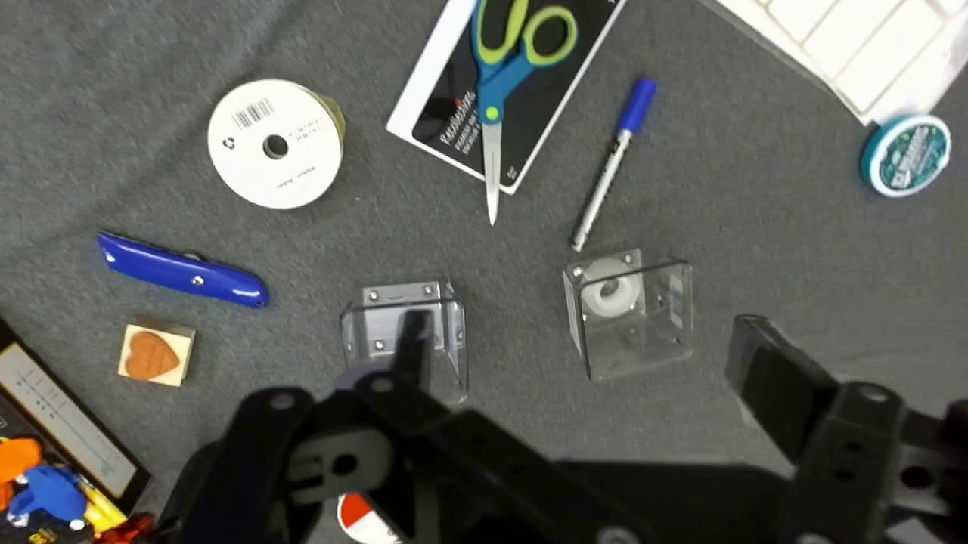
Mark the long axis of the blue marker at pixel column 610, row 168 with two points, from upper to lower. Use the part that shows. column 648, row 79 and column 575, row 250
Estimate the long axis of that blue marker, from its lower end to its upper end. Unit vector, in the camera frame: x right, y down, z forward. [0.31, -0.87, -0.39]
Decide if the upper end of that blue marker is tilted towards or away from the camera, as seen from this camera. Towards the camera
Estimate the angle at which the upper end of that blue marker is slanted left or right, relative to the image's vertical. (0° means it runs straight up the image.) 23 degrees right
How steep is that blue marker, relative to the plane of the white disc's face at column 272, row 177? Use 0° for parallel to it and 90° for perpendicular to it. 2 degrees
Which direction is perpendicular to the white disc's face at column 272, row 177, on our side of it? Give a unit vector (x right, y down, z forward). [0.13, 0.41, -0.90]
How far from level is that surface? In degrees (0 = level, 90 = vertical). 2 degrees
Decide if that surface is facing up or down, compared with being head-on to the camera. Down
